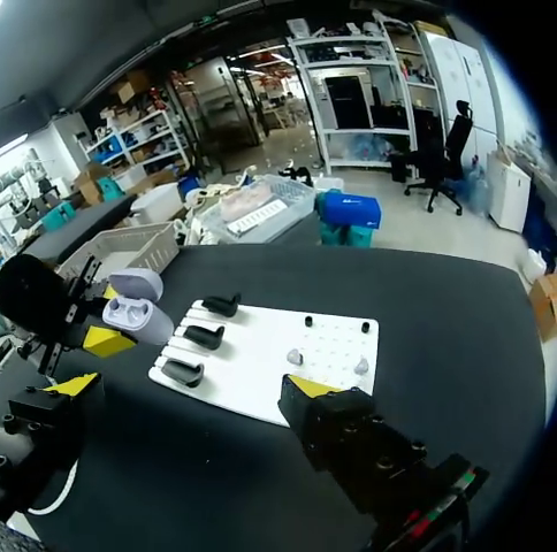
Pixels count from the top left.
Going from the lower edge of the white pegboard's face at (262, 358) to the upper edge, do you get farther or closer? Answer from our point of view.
Farther.
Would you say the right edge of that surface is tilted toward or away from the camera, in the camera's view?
Toward.
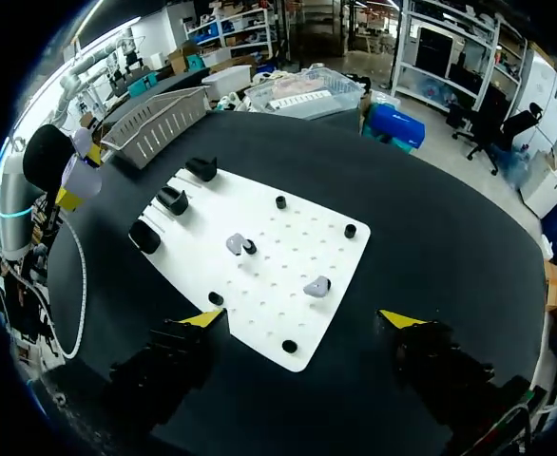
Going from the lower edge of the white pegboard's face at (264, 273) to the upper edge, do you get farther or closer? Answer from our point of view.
Farther.
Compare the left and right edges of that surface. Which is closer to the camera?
Right.
